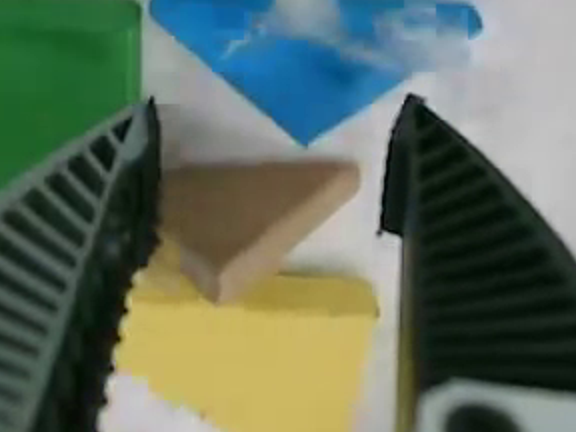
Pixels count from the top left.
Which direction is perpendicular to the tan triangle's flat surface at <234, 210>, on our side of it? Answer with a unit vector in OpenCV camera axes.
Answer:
x=-0.08, y=-0.77, z=-0.63
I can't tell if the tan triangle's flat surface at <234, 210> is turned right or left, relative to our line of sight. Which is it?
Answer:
Left
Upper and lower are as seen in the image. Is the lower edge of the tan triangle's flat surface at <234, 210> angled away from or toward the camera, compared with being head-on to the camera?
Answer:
Toward the camera
